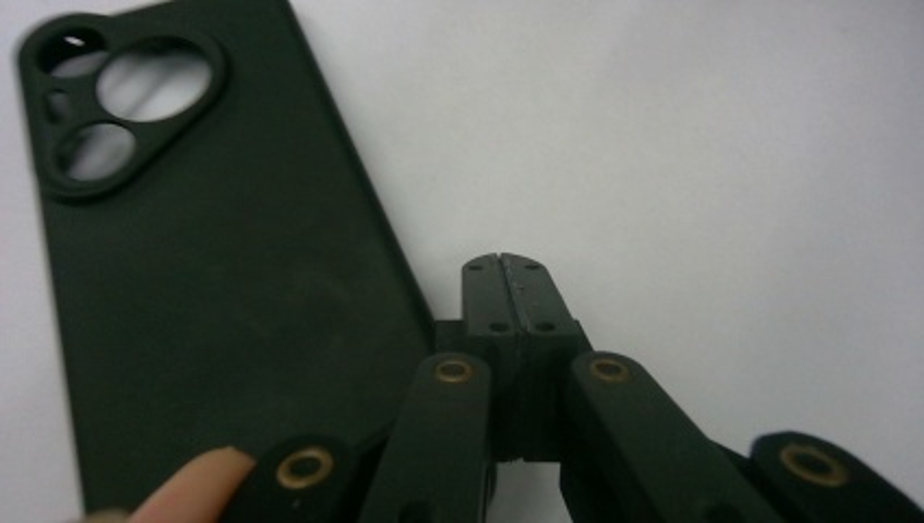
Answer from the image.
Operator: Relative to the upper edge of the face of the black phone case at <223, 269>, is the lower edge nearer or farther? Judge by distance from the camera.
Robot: Nearer.
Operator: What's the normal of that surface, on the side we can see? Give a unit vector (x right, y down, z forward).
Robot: [0.01, -0.36, -0.93]
